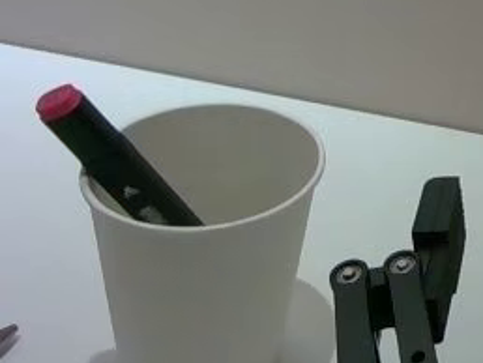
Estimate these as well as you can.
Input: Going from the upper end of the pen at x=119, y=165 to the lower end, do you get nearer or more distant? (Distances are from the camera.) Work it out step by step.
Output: Ends: lower x=188, y=235; upper x=46, y=93
Axis, upper to lower (right, down, forward): [0.56, 0.66, 0.50]
Result: More distant
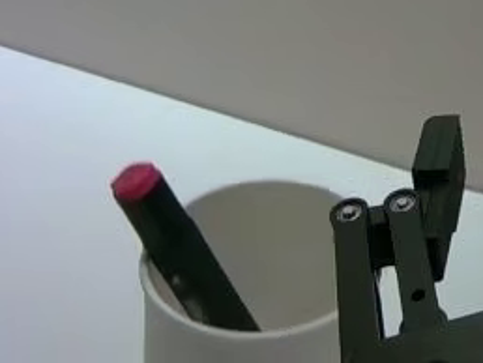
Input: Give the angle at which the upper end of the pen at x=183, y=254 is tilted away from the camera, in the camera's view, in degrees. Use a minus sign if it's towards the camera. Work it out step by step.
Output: Ends: upper x=125, y=168; lower x=242, y=342
Axis, lower to upper (right, down, forward): [-0.47, -0.76, -0.45]
Result: -29
